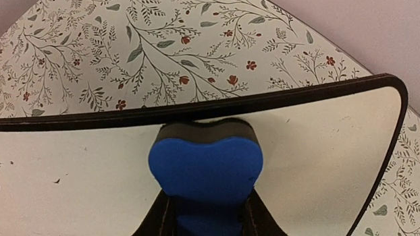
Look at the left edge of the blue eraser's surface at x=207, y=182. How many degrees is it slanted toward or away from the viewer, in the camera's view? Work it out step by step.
Normal (right, down, forward): (0.00, 0.39, -0.92)
Result: Away from the viewer by 1 deg
